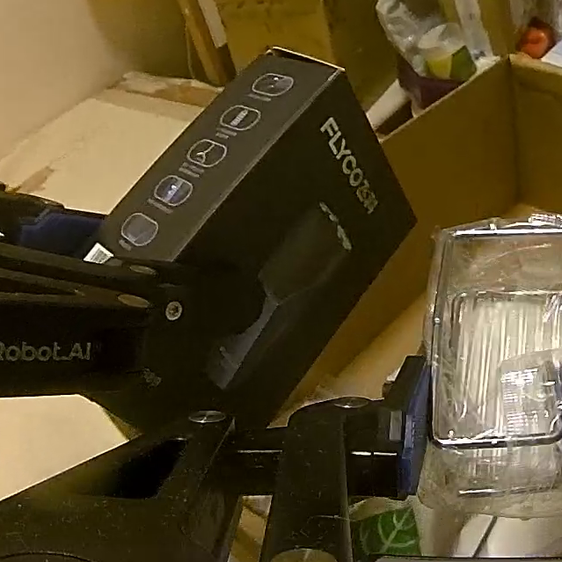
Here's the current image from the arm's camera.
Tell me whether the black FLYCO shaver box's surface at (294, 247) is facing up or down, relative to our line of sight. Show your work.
Normal (right, down, forward): [0.59, 0.24, -0.77]
Result: down
